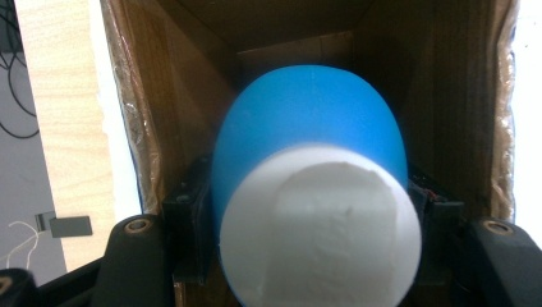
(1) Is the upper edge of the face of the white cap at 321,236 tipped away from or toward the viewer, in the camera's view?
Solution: Toward.
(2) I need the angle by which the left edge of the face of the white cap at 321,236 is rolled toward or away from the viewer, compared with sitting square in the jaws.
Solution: Away by 2°.
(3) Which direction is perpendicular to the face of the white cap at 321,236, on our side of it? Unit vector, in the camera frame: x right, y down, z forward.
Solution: (-0.04, 0.09, -1.00)
